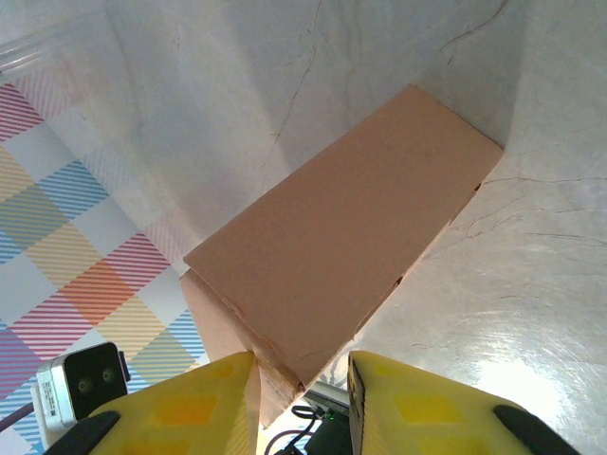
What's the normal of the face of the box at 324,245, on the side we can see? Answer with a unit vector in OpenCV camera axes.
(0.14, -0.48, -0.87)
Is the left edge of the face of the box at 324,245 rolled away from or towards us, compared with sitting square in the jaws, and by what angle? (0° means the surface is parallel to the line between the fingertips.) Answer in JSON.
{"direction": "towards", "degrees": 9}
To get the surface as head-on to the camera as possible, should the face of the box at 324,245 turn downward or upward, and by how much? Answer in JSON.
{"turn": "down", "degrees": 26}
